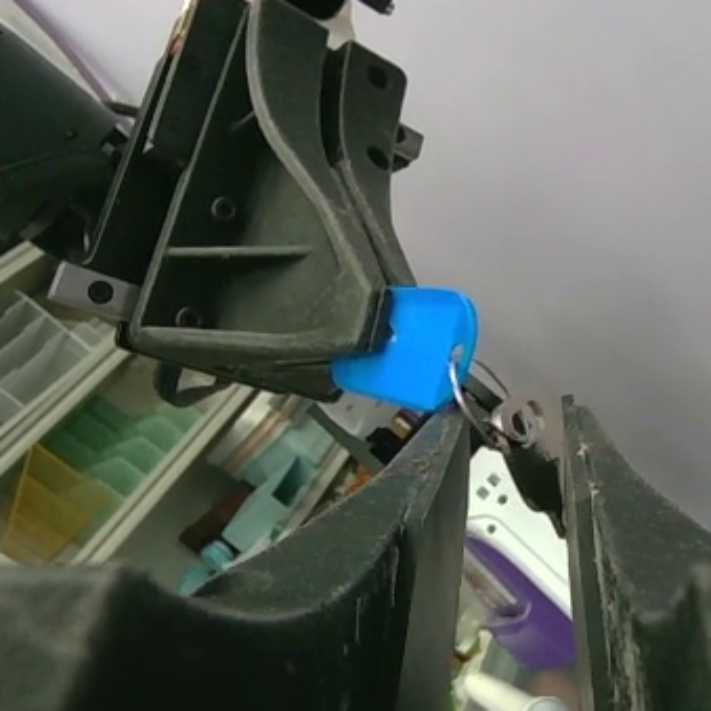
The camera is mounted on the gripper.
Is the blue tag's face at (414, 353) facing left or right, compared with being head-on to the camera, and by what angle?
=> 52 degrees left
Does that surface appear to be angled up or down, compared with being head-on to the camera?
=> up
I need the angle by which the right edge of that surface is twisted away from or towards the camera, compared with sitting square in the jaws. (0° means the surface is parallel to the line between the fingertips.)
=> 41 degrees towards
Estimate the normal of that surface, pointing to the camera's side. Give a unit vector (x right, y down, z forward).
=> (-0.81, -0.24, -0.54)
